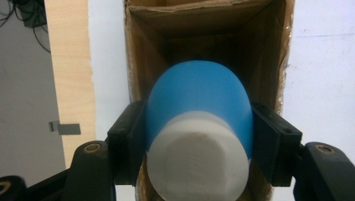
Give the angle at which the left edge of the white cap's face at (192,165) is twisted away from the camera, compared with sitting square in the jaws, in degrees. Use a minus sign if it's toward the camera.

6

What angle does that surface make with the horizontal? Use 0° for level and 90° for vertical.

2°

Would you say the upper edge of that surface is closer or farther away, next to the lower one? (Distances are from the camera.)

Closer

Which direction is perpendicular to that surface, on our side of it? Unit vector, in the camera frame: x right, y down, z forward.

[-0.10, 0.14, -0.98]

